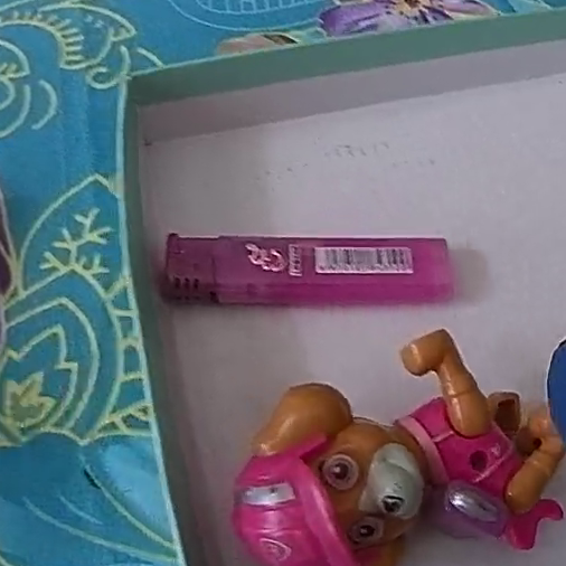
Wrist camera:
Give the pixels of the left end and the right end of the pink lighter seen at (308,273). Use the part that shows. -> (164,267) and (452,274)
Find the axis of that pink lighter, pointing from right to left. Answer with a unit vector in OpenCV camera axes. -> x=-1.00, y=-0.03, z=-0.02
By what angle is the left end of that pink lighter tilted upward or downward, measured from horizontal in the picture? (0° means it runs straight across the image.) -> upward by 1°
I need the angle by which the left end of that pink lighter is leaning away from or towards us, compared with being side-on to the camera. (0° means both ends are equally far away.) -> towards us by 3°
